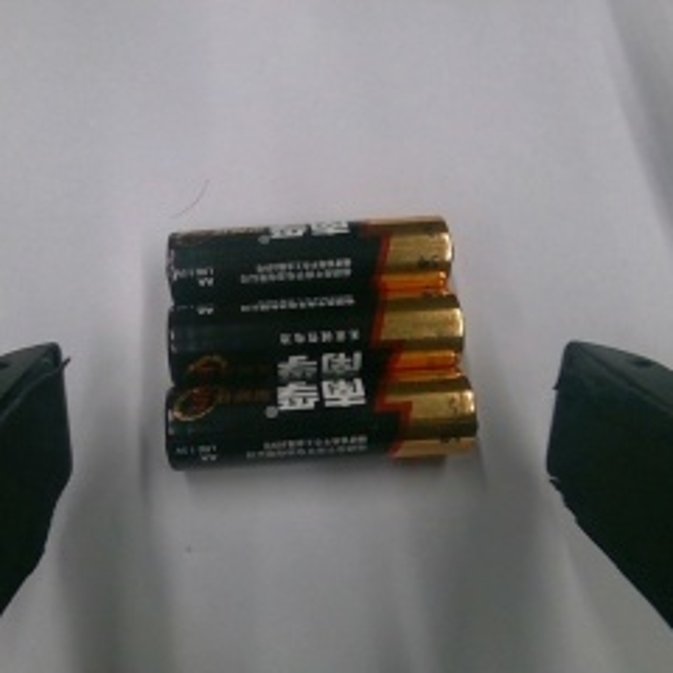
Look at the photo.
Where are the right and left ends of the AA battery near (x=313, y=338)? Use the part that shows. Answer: (x=463, y=328) and (x=168, y=348)
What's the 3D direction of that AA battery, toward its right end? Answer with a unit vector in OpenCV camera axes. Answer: (0.99, -0.07, 0.11)
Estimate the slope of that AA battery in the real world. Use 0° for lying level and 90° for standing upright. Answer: 1 degree
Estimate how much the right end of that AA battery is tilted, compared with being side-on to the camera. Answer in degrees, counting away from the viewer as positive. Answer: 5
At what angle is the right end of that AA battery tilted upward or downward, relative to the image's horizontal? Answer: 4 degrees upward
